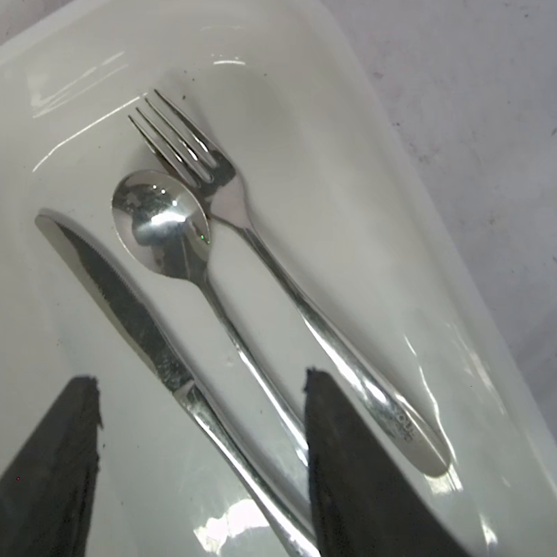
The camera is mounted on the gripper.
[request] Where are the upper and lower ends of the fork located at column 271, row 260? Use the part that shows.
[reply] column 144, row 94 and column 438, row 478
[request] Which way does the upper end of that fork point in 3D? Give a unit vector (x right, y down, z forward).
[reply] x=-0.63, y=-0.77, z=-0.11
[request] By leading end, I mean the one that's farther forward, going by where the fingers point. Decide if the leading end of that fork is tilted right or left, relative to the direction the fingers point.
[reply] Left
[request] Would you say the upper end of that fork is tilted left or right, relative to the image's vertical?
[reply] Left
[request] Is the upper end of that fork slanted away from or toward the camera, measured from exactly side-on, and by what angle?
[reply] 5 degrees toward the camera
